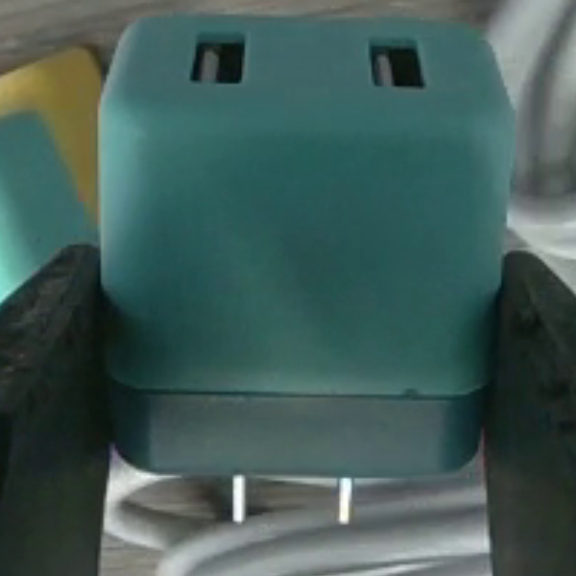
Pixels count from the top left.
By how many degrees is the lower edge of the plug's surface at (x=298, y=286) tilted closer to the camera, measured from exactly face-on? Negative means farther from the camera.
-25
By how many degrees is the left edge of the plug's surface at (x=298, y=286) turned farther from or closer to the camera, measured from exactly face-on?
2 degrees farther
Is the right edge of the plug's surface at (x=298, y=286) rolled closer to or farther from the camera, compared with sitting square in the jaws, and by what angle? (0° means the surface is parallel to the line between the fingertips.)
2 degrees closer
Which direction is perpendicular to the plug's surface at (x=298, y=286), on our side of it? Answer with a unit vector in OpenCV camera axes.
x=-0.05, y=0.42, z=-0.91
